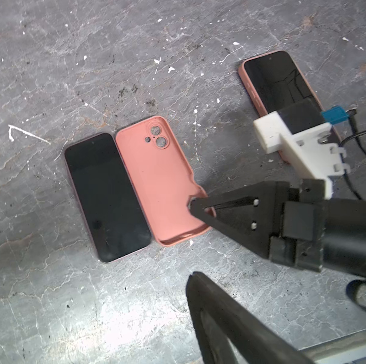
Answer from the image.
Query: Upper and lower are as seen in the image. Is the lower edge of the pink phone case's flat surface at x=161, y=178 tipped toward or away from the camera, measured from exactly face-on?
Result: toward
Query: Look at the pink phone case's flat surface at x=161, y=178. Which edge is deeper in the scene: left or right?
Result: right
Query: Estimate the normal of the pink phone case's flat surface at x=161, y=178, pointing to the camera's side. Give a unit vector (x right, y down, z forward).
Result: [0.37, -0.22, -0.90]
